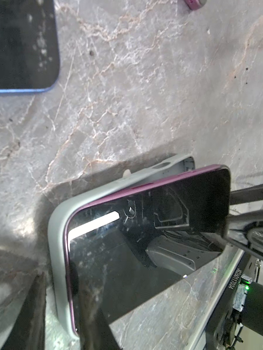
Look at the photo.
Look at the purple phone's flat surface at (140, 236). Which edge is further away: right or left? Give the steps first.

Normal (right, down, forward): [0.72, 0.13, -0.68]
Result: Right

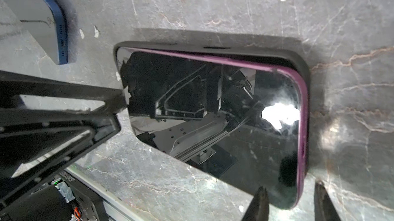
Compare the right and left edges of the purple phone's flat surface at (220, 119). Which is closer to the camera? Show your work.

Normal (right, down, forward): [-0.76, 0.34, -0.56]
Result: Right

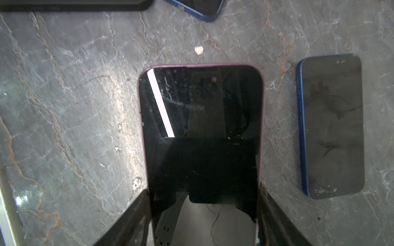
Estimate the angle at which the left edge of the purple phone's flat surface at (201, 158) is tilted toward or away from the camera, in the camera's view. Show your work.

Normal (right, down, forward): [-0.05, 0.18, -0.98]
Result: 1° away

